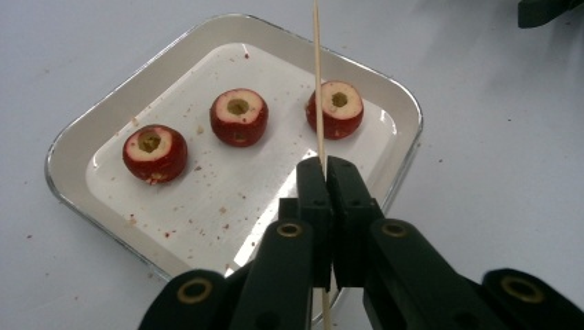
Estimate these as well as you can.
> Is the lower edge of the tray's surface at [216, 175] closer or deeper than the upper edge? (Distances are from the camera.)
closer
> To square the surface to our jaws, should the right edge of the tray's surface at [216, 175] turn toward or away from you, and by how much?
turn it toward me by 3°
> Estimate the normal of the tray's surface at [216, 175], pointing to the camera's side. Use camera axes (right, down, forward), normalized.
x=0.05, y=-0.48, z=-0.87
